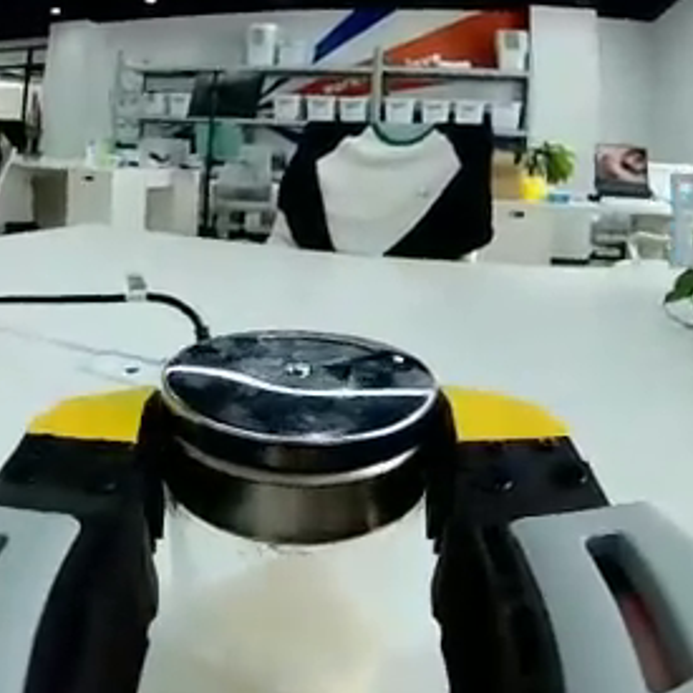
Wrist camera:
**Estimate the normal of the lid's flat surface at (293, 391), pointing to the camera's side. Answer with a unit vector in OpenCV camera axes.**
[0.07, -0.90, -0.43]

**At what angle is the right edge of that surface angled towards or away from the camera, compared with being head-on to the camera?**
away by 5°

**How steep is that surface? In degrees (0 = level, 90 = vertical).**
6°

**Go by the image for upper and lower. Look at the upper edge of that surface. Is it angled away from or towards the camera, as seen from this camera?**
away

